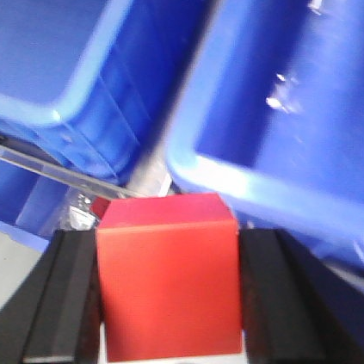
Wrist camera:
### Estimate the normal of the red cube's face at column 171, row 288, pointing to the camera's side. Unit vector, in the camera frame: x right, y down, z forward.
[0.08, 0.34, -0.94]

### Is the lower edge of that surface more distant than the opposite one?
Yes

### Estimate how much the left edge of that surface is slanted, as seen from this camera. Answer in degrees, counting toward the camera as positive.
4

